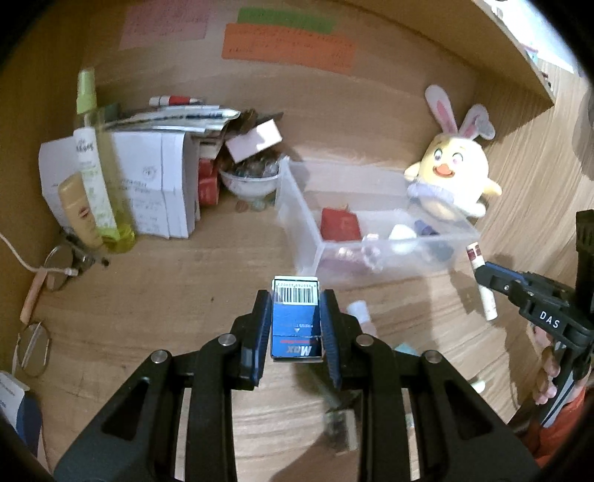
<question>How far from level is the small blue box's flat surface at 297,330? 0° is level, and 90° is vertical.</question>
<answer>13 deg</answer>
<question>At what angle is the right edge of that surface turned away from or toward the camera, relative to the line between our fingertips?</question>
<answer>2 deg away</answer>
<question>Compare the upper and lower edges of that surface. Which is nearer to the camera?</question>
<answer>lower</answer>
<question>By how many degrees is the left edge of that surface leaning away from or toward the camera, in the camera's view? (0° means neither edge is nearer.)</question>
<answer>3 deg toward</answer>
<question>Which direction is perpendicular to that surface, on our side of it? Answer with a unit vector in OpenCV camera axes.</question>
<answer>[0.05, -0.59, -0.80]</answer>
